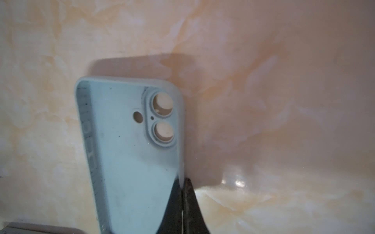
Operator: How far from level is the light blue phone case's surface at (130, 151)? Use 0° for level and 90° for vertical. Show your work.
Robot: Normal (right, down, forward): [-0.20, 0.30, -0.93]
Up: [-0.17, 0.29, -0.94]
Result: 2°
